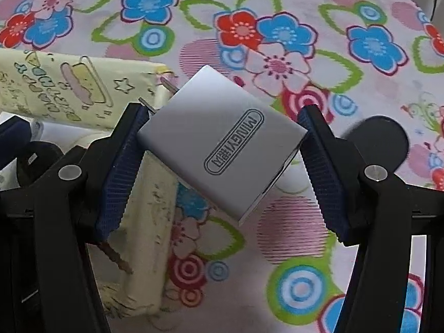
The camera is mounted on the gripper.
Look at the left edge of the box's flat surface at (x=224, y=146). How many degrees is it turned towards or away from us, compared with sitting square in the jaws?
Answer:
away by 4 deg
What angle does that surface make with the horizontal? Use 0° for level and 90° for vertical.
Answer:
8 deg
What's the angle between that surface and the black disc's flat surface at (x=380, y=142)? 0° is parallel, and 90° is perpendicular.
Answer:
4 deg
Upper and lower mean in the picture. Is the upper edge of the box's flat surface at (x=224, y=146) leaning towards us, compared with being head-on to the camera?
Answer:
nope
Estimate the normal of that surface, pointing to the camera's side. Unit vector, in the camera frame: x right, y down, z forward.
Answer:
x=-0.07, y=-0.27, z=-0.96
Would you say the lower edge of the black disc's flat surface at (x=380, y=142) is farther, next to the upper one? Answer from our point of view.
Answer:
nope
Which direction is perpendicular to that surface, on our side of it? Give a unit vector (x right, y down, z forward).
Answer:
x=-0.02, y=-0.33, z=-0.94
